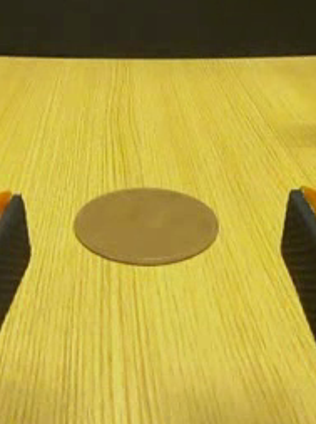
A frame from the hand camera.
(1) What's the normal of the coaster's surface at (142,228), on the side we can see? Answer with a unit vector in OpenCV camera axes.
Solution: [0.04, -0.79, -0.62]
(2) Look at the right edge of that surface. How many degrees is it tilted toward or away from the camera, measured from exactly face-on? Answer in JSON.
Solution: {"direction": "away", "degrees": 2}
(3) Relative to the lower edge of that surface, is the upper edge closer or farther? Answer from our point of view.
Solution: farther
